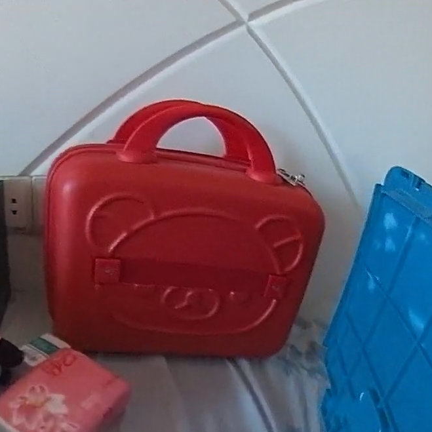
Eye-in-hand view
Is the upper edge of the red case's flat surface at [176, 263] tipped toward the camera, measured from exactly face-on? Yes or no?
Yes
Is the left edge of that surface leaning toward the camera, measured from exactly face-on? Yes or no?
Yes
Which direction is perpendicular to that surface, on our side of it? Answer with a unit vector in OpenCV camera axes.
x=0.29, y=0.31, z=-0.91
